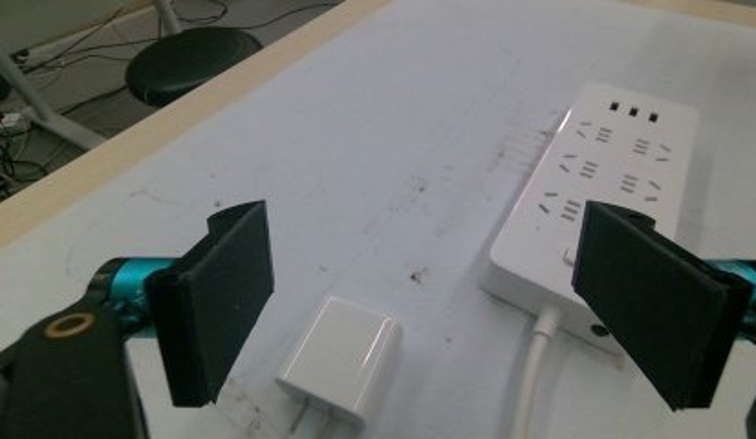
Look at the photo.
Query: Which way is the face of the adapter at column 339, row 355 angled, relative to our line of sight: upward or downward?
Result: up
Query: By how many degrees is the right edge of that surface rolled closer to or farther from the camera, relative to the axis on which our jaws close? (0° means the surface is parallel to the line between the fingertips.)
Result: farther by 1°
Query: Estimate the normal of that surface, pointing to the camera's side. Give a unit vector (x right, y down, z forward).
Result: x=0.00, y=-0.64, z=-0.77
